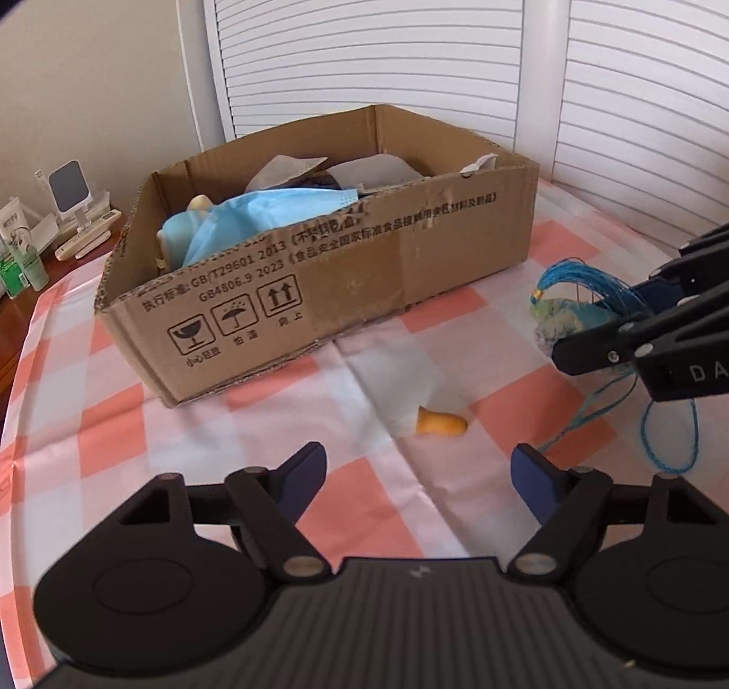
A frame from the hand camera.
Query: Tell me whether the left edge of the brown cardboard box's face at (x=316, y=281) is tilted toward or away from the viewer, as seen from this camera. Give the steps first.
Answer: Normal (right, down, forward): x=0.40, y=0.62, z=-0.67
Result: Toward the viewer.
